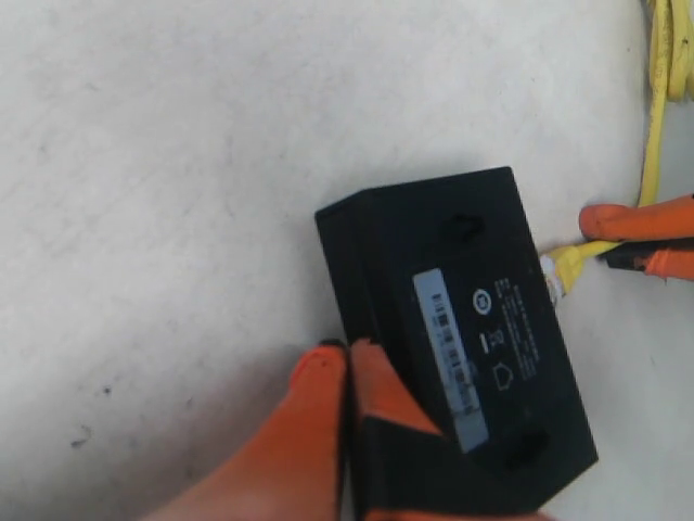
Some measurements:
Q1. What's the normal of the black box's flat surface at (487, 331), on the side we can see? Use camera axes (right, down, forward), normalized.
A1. (0.56, -0.16, -0.81)

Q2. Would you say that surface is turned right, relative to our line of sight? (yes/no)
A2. Yes

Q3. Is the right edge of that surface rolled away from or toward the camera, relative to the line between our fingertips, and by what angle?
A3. 34 degrees away from the camera

